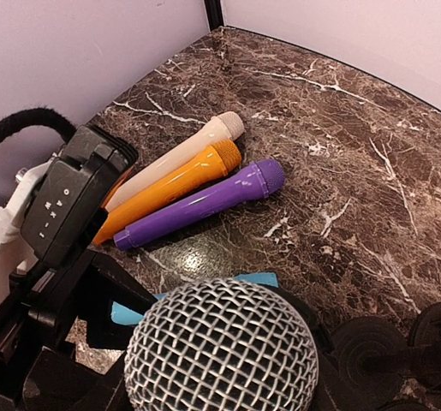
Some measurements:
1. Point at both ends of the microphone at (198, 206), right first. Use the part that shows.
(282, 168) and (115, 243)
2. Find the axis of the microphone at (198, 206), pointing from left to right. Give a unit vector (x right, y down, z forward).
x=0.91, y=-0.41, z=-0.01
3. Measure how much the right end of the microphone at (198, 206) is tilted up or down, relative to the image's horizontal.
Up by 24°.
